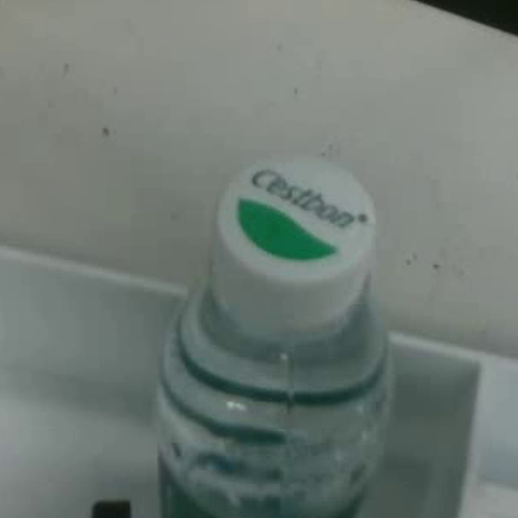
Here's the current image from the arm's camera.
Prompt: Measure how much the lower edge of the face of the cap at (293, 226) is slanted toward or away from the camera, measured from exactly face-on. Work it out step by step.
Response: Normal (right, down, forward): [0.00, -0.55, -0.84]
Result: 35° toward

